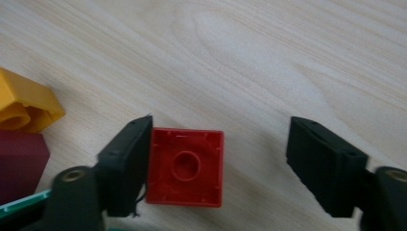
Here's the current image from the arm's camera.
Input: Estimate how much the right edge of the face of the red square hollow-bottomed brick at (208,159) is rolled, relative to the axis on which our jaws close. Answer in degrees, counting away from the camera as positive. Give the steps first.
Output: Normal (right, down, forward): [-0.03, -0.20, -0.98]
Line between the fingertips: [1.00, 0.01, 0.01]
Result: -2
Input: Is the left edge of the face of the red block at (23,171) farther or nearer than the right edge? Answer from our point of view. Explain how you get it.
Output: Normal (right, down, forward): [0.96, 0.27, 0.01]
Result: nearer
